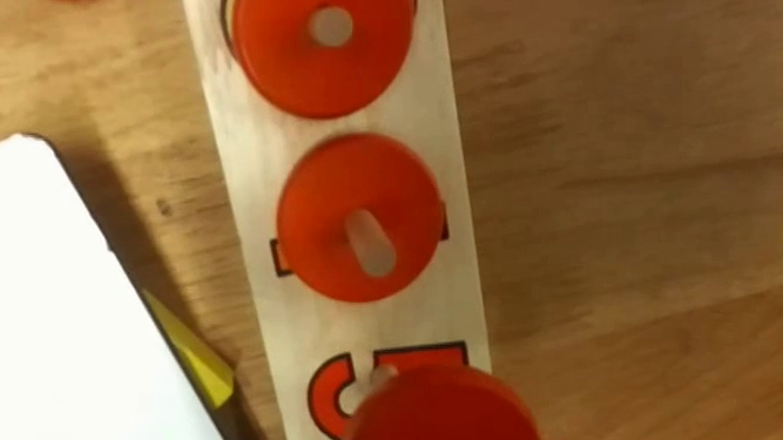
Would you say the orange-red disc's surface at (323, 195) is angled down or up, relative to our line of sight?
down
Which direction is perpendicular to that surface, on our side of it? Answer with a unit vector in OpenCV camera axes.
(0.17, 0.20, -0.96)
